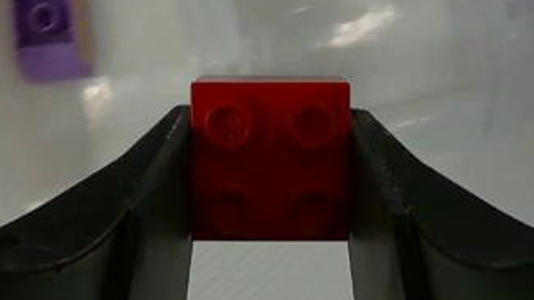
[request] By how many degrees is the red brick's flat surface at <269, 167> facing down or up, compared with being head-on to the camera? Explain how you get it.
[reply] Normal (right, down, forward): (-0.02, 0.08, -1.00)
Result: down by 6 degrees
